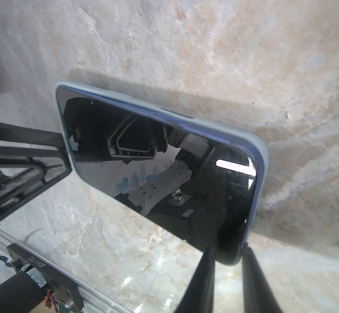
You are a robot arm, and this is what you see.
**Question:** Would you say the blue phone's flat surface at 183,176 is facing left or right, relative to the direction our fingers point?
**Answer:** Left.

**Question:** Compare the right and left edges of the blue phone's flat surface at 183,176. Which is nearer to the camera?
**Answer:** Right.

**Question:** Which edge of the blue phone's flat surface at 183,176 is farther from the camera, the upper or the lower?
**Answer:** Lower.

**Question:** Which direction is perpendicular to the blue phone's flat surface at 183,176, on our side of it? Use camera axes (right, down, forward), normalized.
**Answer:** (-0.65, 0.30, -0.70)

